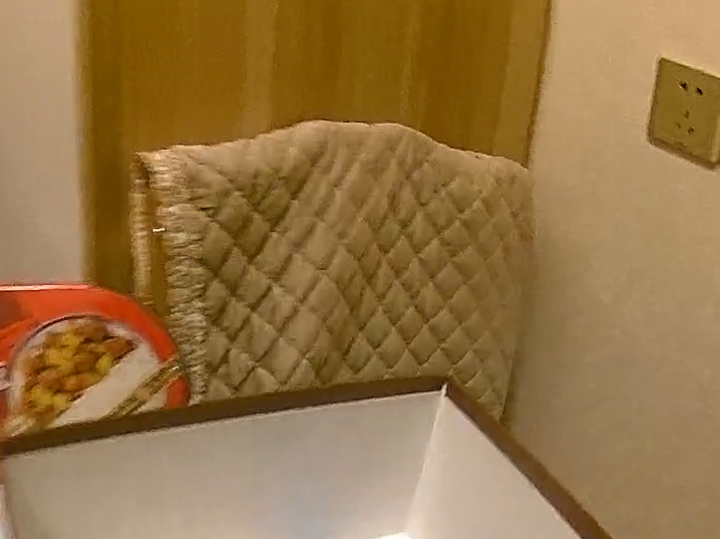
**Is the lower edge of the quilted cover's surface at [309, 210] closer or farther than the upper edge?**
farther

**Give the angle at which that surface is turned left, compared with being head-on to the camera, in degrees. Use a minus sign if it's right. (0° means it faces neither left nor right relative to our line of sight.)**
-37

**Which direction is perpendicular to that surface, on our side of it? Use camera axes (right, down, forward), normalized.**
[0.65, 0.22, -0.73]

